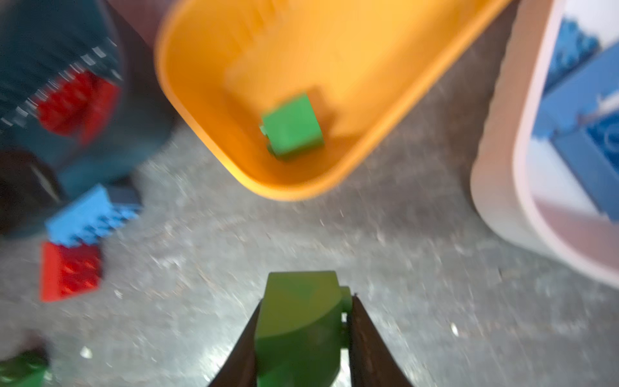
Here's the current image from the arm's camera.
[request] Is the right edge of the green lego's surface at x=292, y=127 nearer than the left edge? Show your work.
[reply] Normal (right, down, forward): [-0.14, -0.06, -0.99]
Result: Yes.
